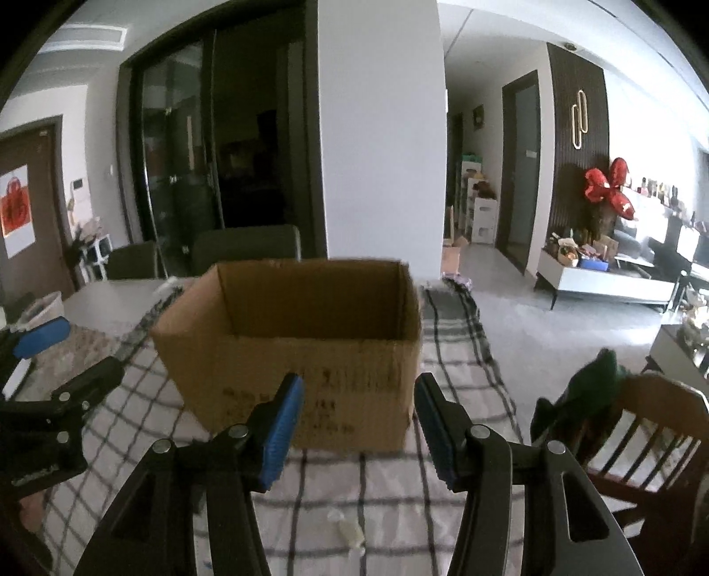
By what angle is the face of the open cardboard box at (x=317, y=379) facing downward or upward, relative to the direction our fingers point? 17 degrees downward
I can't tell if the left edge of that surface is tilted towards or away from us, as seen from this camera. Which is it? Away from us
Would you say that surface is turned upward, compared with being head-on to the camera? No
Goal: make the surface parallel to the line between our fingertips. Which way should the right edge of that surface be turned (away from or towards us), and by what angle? Turn it 4 degrees away from us
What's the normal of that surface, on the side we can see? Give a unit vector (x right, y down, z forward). (-0.08, 0.47, -0.88)
